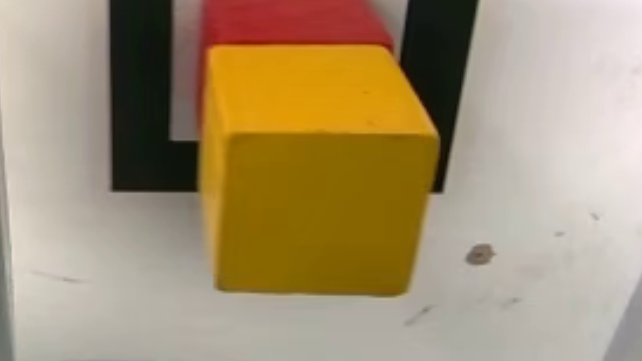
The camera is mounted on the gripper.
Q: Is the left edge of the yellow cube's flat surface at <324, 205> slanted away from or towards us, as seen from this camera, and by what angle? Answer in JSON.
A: {"direction": "towards", "degrees": 13}
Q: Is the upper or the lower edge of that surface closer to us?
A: Upper.
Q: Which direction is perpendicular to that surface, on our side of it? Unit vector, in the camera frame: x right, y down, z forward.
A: x=0.19, y=0.50, z=-0.85
